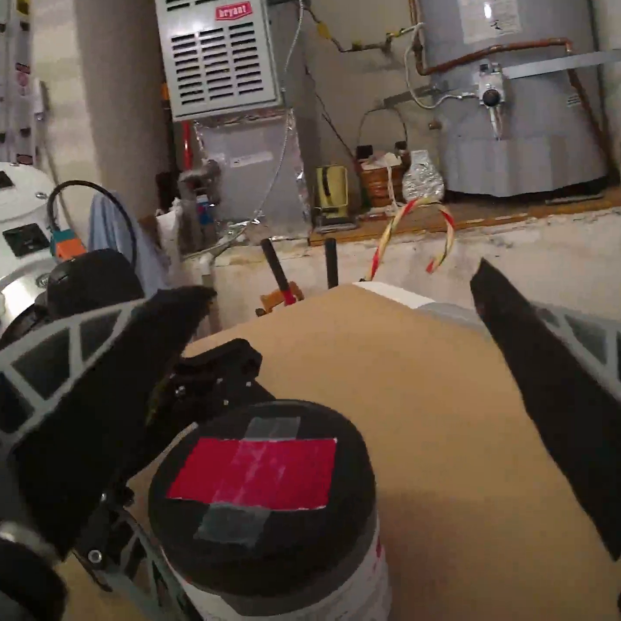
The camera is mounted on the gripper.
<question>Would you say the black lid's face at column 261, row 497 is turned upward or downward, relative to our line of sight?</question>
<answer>Up.</answer>
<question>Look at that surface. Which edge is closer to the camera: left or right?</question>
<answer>Right.</answer>
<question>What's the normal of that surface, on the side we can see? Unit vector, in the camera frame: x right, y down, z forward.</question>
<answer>[-0.17, -0.87, -0.47]</answer>
